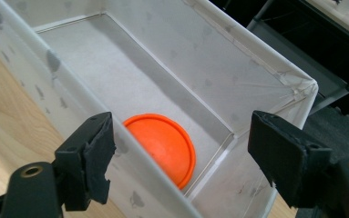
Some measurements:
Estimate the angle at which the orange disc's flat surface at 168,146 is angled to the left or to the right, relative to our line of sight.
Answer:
to the right by 13 deg
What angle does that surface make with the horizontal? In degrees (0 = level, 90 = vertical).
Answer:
6 deg
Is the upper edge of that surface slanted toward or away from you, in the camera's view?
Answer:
away from me
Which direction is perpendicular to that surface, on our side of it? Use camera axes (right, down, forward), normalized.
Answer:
x=0.23, y=-0.48, z=-0.84
